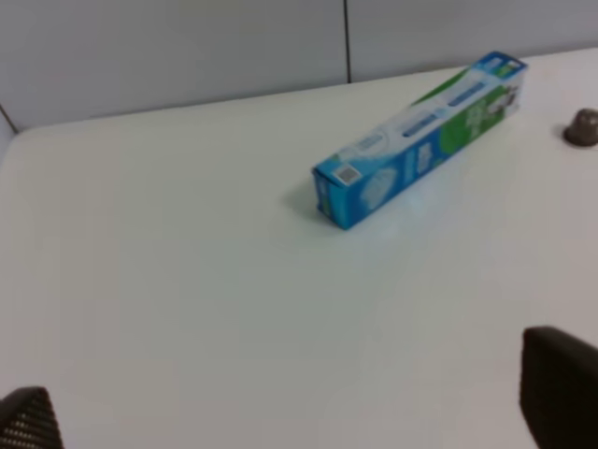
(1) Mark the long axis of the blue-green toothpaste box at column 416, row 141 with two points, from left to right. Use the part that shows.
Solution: column 319, row 210 and column 526, row 63
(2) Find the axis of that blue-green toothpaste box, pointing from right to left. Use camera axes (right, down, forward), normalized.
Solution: [-0.76, 0.54, -0.36]
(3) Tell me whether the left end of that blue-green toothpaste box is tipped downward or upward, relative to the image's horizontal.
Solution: down
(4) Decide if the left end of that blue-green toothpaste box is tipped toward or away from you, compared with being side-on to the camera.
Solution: toward
